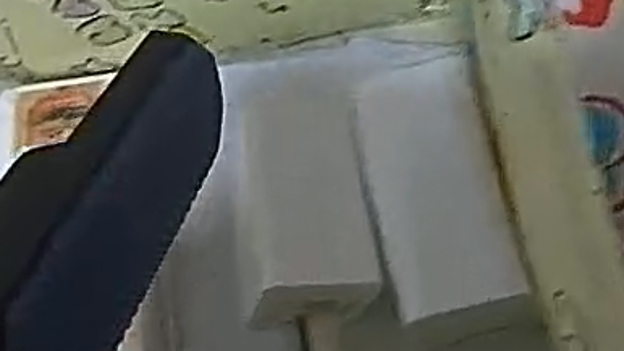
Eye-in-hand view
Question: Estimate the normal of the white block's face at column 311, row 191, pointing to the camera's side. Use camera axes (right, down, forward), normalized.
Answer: (-0.11, -0.35, -0.93)

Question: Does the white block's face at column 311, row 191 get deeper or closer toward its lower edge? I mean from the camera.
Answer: closer

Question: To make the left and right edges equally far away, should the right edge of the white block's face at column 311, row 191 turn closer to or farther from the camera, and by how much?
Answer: turn it 7 degrees farther from the camera

